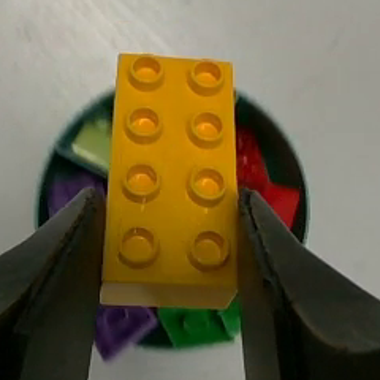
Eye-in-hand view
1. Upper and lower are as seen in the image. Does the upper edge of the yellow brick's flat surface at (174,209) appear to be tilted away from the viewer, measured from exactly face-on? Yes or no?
yes
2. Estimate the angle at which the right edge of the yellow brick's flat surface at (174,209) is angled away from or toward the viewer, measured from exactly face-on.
7 deg away
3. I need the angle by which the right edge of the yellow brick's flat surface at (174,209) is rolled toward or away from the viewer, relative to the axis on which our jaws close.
8 deg away
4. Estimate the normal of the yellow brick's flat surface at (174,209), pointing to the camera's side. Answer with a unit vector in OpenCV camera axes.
x=0.13, y=-0.44, z=-0.89
